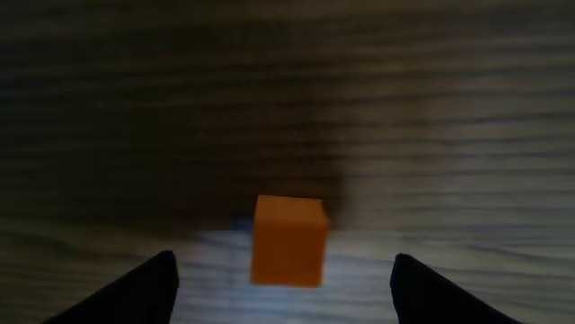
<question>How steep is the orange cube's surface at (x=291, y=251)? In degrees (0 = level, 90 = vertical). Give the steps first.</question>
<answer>Normal (right, down, forward): [0.05, 0.13, -0.99]
Up: [0.05, 0.21, -0.98]
Result: 5 deg</answer>
